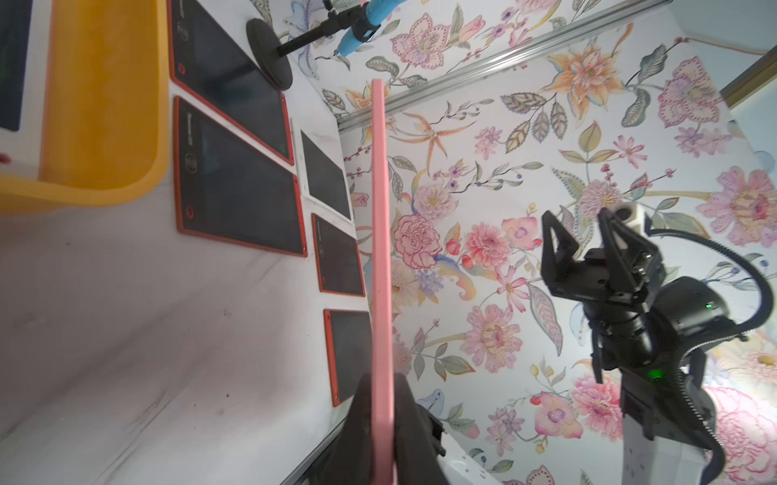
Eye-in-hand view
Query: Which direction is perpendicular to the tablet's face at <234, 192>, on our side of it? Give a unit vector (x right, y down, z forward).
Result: x=0.94, y=-0.25, z=-0.22
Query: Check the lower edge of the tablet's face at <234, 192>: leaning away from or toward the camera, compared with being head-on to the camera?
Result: toward the camera
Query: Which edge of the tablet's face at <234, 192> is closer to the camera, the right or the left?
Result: the left edge
